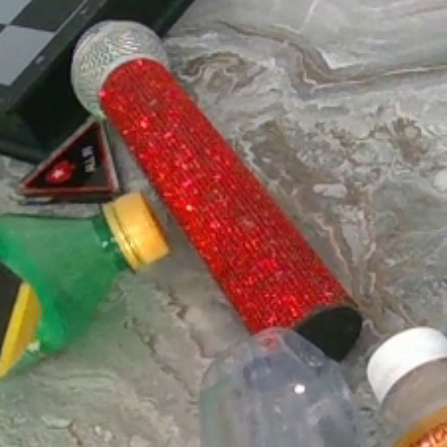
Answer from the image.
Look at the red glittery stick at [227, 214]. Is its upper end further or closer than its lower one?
further

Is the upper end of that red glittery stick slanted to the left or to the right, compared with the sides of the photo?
to the left

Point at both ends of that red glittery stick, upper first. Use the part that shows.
[115, 70] and [332, 349]

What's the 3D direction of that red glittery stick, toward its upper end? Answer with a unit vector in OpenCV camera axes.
[-0.44, -0.57, 0.69]

